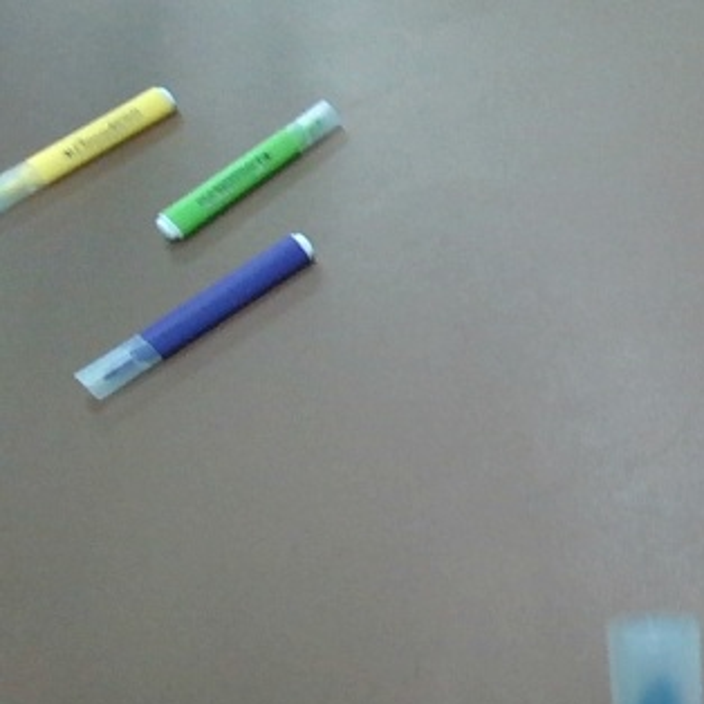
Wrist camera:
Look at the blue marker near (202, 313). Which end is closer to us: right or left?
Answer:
left
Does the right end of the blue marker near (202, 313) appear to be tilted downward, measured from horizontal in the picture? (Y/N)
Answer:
N
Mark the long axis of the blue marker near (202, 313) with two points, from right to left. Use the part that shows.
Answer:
(310, 242) and (86, 389)
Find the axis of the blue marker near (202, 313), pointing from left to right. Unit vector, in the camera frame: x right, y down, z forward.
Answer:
(0.76, -0.60, 0.23)
